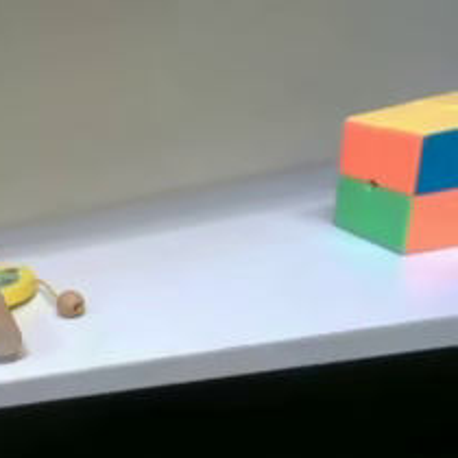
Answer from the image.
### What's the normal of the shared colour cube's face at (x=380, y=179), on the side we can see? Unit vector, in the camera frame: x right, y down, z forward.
x=-0.90, y=0.19, z=-0.38

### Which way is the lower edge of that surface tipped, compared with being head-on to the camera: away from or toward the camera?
Away from the camera.

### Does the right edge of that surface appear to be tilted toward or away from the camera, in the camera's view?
Toward the camera.

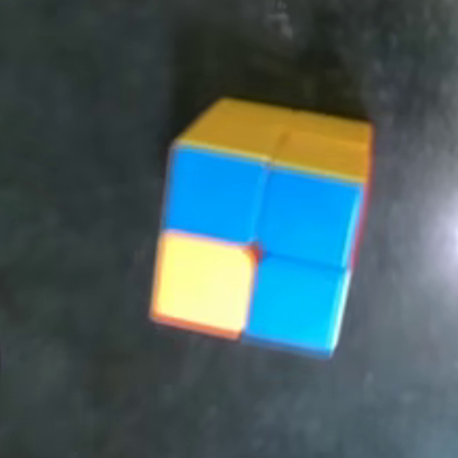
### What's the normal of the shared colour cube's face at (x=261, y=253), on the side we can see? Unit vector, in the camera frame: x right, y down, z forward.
x=-0.22, y=0.37, z=-0.90

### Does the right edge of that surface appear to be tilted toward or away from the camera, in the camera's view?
Toward the camera.

